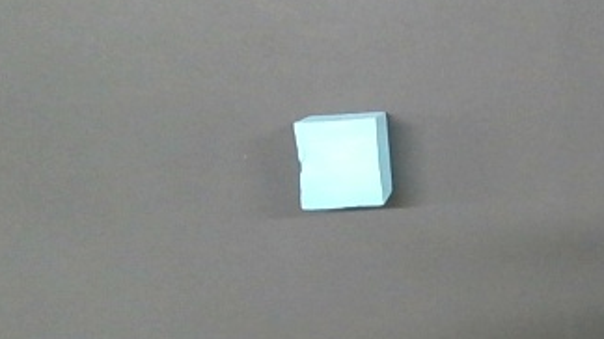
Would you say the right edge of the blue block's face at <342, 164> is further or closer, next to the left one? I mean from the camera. Closer
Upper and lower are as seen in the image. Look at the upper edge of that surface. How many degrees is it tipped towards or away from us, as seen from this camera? 3° towards
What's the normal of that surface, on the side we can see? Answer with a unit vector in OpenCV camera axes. (-0.25, 0.06, -0.97)
